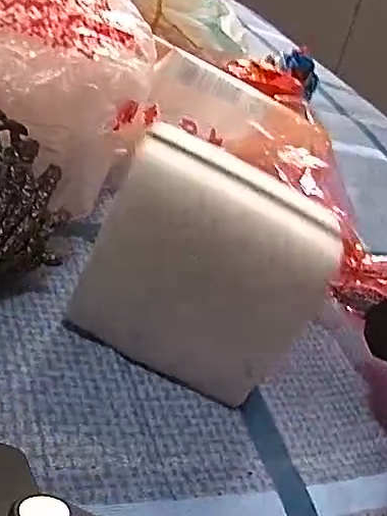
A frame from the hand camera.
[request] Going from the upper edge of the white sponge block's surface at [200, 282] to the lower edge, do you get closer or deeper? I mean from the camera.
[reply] deeper
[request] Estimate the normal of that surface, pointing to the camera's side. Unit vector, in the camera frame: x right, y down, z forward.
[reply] (-0.16, 0.46, -0.87)
